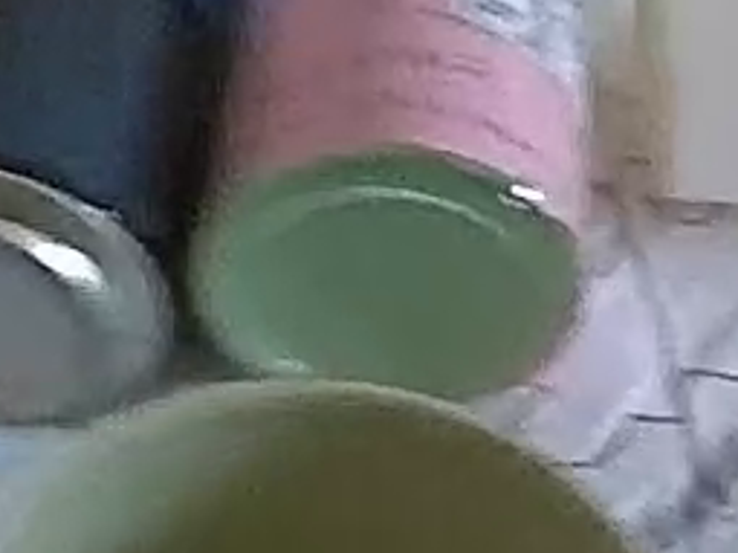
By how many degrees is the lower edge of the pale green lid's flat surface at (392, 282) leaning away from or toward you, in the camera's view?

44° away from me.

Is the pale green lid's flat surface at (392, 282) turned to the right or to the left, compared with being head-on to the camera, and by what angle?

2° to the left.

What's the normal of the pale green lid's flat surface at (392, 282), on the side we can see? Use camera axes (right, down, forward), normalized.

[-0.03, 0.69, -0.72]

